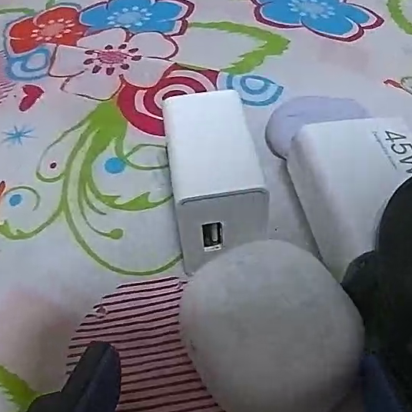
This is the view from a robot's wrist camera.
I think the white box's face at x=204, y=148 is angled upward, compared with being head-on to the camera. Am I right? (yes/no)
Yes.
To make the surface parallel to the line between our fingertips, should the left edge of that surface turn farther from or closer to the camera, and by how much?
Turn it 1° farther from the camera.
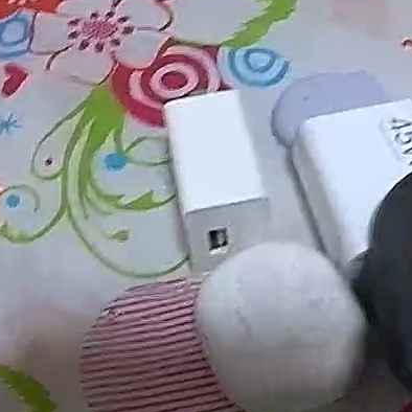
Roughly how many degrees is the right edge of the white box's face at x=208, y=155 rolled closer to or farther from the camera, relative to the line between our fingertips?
5° closer.
